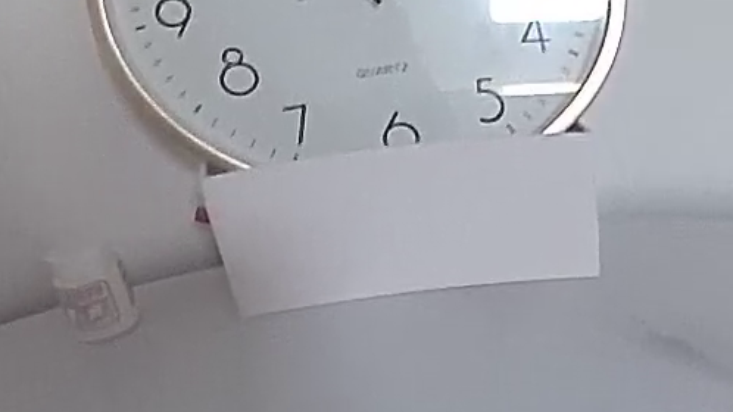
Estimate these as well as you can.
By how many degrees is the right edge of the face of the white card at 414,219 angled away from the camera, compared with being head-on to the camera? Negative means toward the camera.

8

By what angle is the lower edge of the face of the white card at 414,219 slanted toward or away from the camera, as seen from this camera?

Away by 20°.

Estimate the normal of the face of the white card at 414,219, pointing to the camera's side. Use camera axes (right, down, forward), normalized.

x=0.09, y=0.33, z=-0.94

